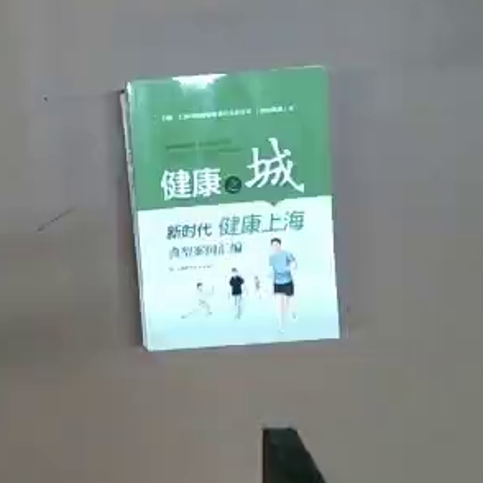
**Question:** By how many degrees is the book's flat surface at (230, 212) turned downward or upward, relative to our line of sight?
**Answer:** 6° down

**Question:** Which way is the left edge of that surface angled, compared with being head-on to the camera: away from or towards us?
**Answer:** towards

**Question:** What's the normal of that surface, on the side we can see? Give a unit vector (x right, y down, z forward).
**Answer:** (0.19, 0.15, -0.97)

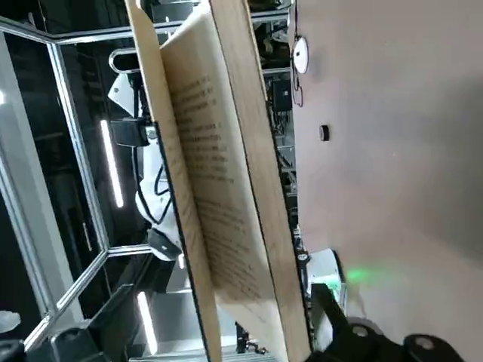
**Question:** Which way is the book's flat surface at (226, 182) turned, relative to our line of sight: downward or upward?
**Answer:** down

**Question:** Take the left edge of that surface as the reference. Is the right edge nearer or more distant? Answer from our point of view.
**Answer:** nearer

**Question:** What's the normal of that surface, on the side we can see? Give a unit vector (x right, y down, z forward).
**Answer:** (-0.80, 0.28, -0.53)

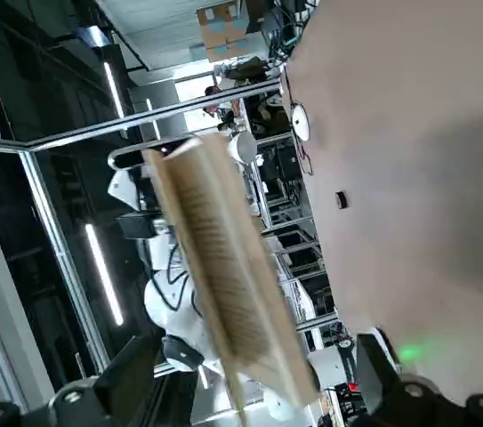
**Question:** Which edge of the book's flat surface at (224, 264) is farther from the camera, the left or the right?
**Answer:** left

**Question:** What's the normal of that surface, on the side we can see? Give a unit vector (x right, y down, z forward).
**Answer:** (-0.74, 0.20, -0.64)

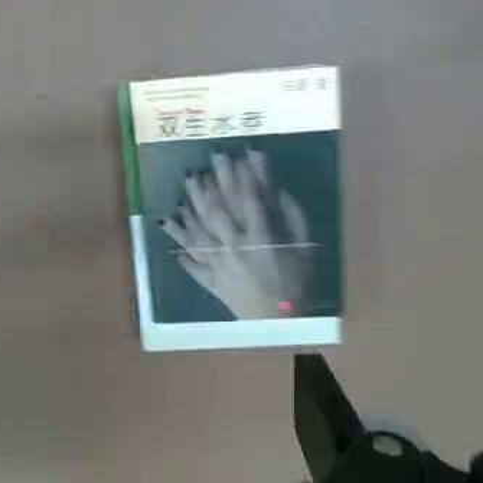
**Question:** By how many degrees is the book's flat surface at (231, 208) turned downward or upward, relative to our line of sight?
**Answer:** 16° down

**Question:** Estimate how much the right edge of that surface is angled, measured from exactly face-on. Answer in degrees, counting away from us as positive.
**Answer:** 1

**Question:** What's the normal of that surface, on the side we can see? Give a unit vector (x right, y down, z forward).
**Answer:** (0.03, 0.33, -0.94)

